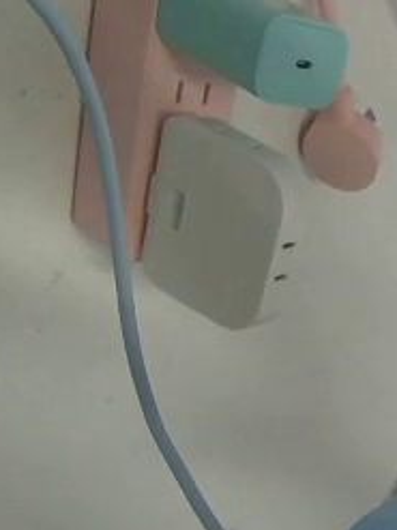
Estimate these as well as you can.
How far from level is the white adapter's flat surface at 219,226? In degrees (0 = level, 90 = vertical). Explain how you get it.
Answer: Normal (right, down, forward): (-0.67, 0.13, -0.73)
Up: (0.69, 0.42, -0.59)
Result: 89 degrees
